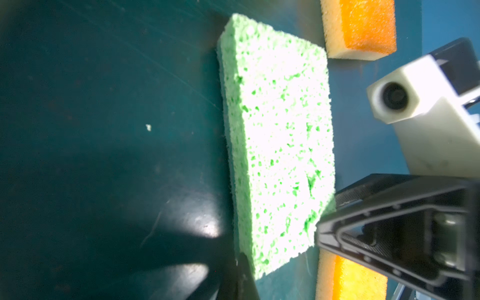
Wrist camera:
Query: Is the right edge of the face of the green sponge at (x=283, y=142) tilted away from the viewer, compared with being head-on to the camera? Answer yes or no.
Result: yes
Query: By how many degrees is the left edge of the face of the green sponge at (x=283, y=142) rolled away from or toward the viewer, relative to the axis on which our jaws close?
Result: toward the viewer by 28°
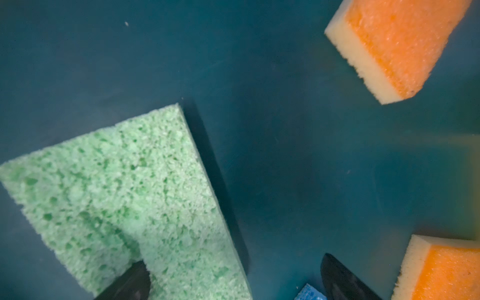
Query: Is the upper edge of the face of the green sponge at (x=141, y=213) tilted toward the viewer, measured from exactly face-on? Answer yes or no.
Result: yes
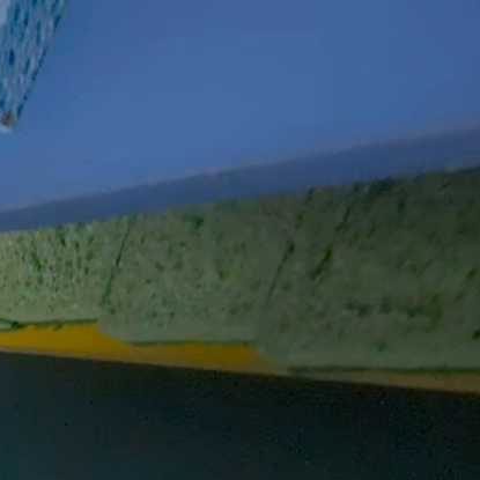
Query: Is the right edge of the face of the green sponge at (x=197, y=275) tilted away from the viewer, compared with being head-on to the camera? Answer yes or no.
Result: no
